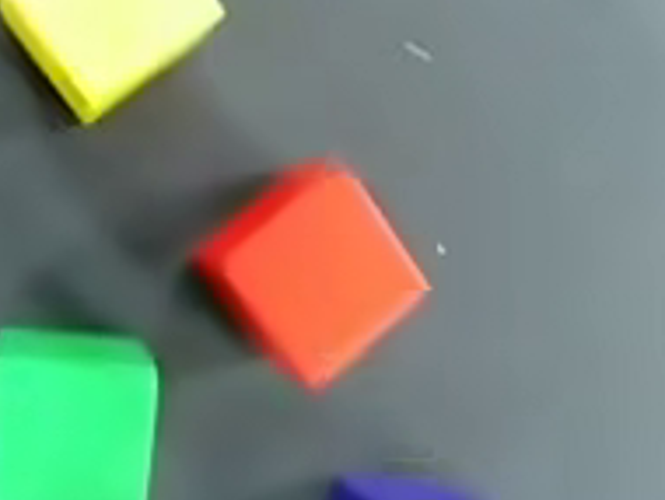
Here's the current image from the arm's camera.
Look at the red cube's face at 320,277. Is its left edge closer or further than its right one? Closer
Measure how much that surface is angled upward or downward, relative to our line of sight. Down by 4°
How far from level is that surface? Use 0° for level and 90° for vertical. 1°
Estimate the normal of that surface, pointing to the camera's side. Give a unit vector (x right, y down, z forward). [0.36, 0.03, -0.93]
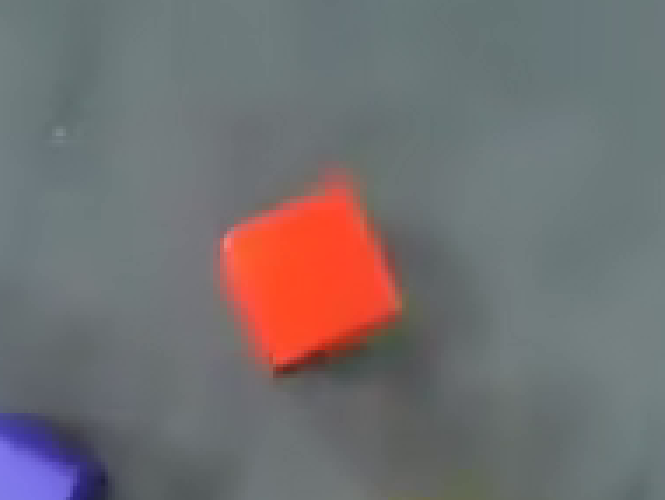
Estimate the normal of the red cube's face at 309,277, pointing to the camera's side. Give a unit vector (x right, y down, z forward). [0.16, -0.24, -0.96]
